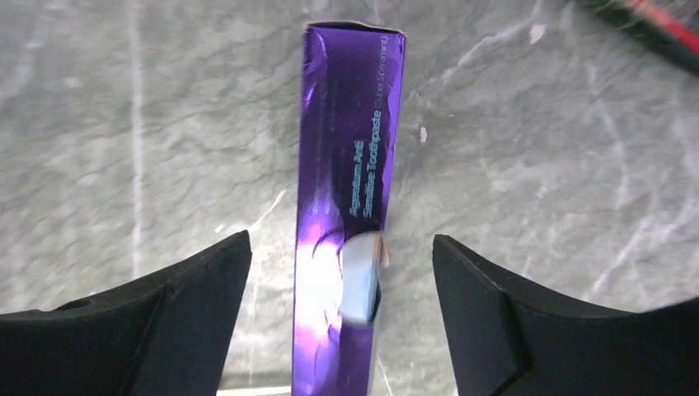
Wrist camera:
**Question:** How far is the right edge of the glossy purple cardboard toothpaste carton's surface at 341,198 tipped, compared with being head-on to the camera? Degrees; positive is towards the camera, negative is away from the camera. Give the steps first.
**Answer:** Normal (right, down, forward): [-0.01, 0.28, -0.96]
Result: 2

